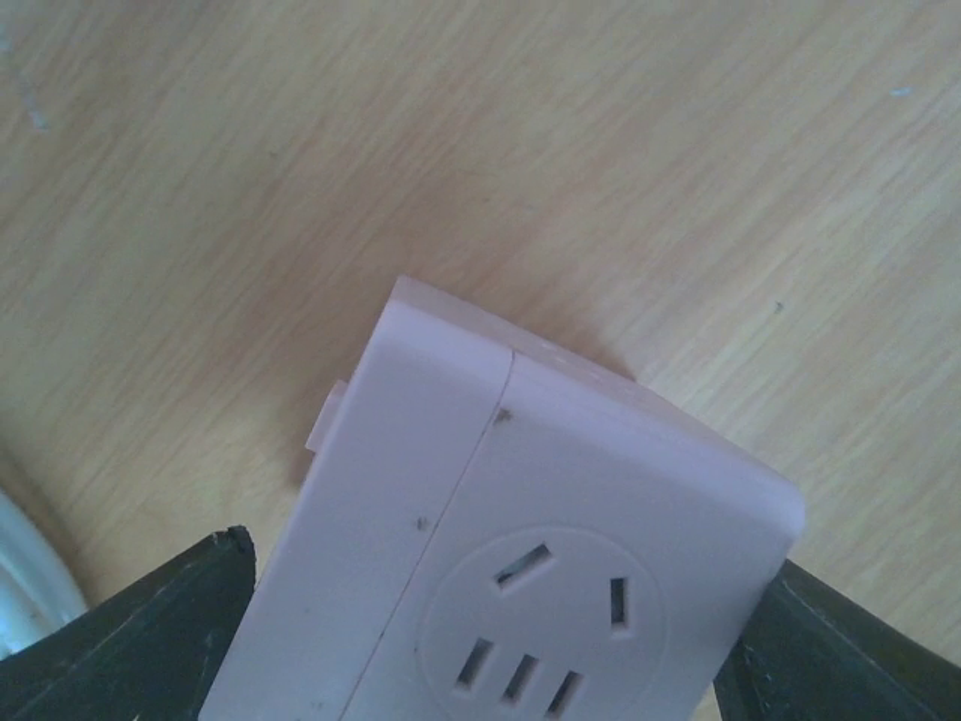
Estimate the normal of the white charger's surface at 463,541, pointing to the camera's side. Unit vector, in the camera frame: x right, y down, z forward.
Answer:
[0.06, 0.14, -0.99]
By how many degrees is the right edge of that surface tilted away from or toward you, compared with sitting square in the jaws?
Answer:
Away from me by 4°.
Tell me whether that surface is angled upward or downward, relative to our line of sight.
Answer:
Downward.
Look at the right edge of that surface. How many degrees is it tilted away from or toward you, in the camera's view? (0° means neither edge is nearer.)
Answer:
Away from me by 2°.
